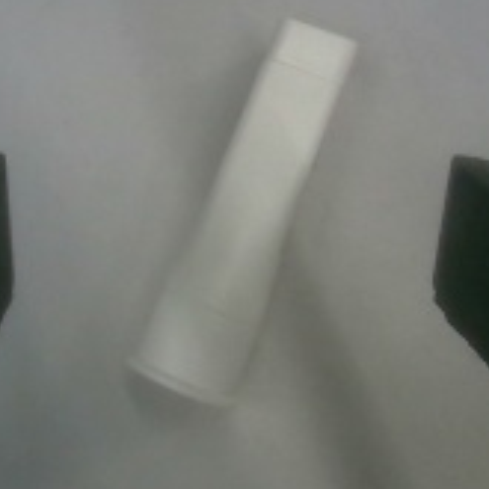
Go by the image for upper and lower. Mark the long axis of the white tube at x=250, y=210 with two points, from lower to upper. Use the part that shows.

x=180, y=397 and x=316, y=27

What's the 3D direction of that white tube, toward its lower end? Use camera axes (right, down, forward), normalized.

x=-0.35, y=0.93, z=-0.09

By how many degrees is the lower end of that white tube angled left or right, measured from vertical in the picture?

20 deg left.

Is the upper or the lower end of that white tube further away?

Upper.

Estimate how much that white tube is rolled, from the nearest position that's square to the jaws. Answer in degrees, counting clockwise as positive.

24

